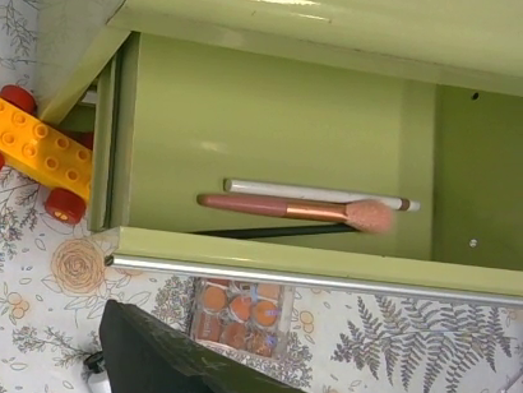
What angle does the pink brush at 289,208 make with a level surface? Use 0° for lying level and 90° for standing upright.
3°
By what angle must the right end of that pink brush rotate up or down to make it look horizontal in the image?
Turn it up by 6°
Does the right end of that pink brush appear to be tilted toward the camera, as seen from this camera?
Nope
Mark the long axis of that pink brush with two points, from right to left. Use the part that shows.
394,219 and 198,199
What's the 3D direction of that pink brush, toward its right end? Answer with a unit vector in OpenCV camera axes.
(0.85, 0.11, 0.51)
